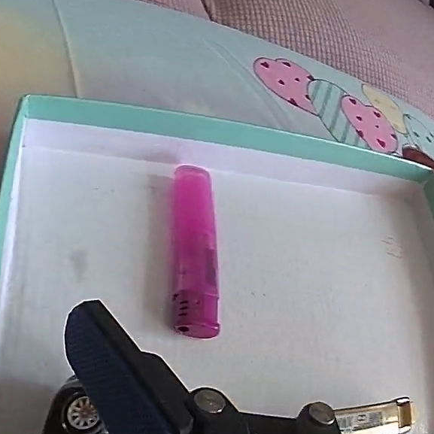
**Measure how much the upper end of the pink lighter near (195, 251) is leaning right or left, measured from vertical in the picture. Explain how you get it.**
Ends: upper (187, 164); lower (196, 339)
Result: 3 deg left

